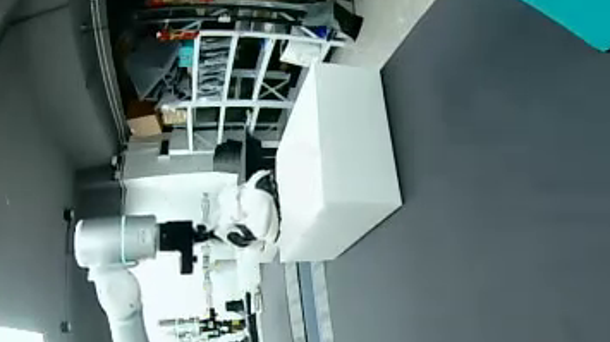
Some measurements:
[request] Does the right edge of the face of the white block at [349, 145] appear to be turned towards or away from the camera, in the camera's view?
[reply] Away.
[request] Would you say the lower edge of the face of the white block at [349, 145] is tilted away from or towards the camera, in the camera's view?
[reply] Towards.
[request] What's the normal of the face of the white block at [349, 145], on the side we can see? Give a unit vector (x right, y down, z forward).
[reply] (0.28, -0.45, -0.85)
